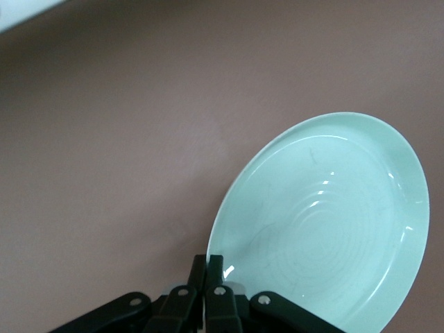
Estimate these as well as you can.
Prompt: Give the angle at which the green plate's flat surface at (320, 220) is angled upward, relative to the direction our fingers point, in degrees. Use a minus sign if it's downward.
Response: -7

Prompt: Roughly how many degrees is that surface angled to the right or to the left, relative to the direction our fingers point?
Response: 16 degrees to the right

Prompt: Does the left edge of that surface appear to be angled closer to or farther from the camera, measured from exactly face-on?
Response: closer to the camera

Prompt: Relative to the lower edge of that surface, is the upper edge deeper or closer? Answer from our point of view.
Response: closer

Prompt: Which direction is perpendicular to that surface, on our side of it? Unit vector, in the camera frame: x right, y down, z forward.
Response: (0.27, 0.18, -0.95)

